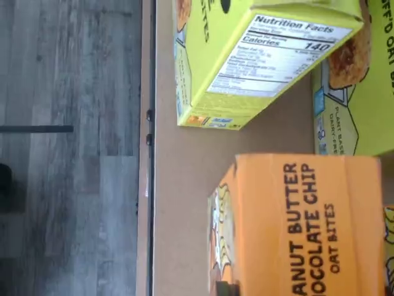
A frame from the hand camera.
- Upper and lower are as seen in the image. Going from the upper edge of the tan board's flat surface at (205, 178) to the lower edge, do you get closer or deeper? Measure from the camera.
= Closer
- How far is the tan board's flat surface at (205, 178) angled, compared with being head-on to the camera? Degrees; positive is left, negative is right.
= -10
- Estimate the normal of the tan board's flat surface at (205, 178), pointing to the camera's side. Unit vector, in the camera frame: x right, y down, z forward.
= [0.15, -0.24, -0.96]
